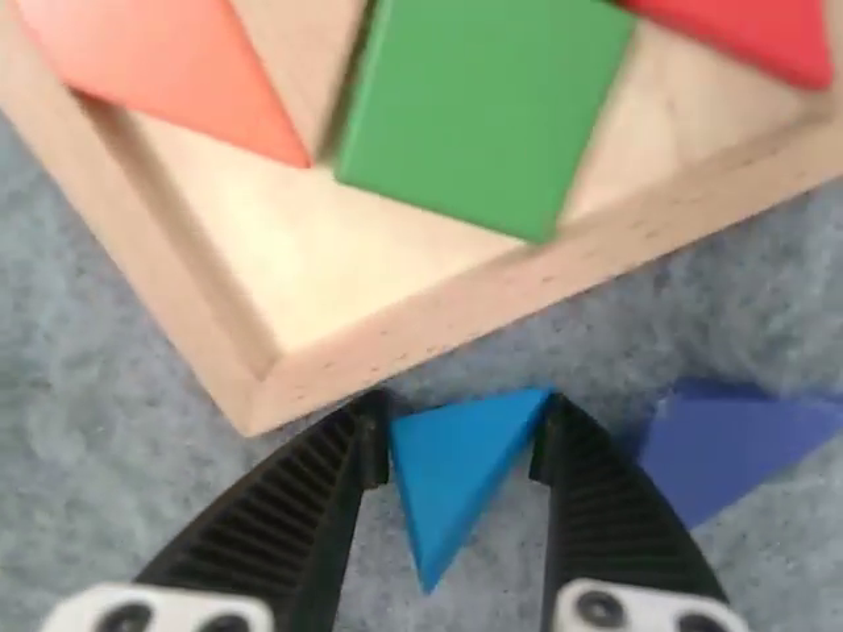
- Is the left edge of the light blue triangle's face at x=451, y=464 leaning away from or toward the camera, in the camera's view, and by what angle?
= away from the camera by 2°
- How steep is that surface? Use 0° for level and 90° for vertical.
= 54°
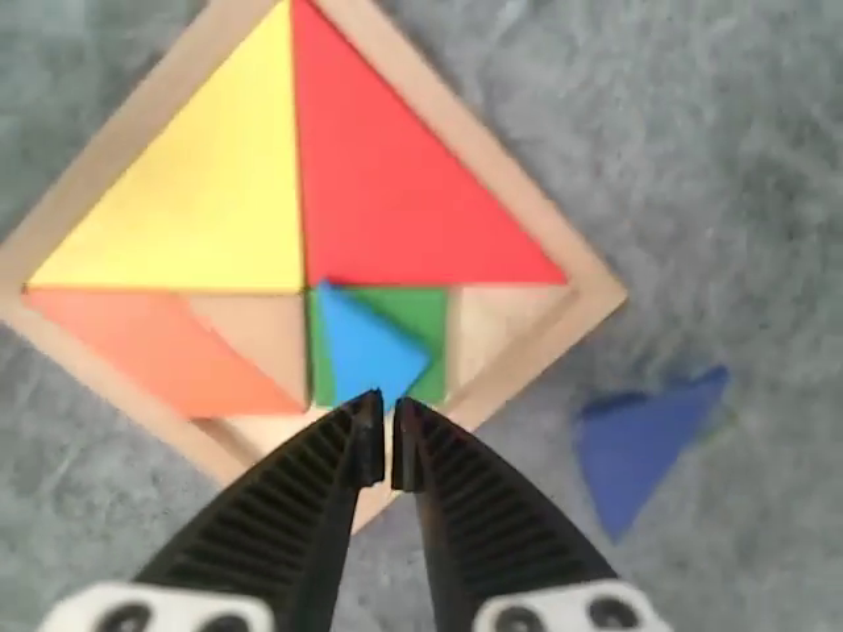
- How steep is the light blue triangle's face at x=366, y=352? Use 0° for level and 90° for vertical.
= 5°
